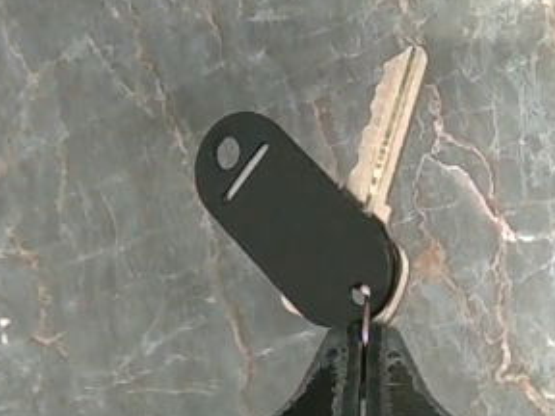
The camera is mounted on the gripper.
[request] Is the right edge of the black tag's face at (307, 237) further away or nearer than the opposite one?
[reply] Nearer.
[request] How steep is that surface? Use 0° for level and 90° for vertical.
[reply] 21 deg.
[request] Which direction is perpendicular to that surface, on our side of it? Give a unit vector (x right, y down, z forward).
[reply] [-0.48, -0.15, -0.86]
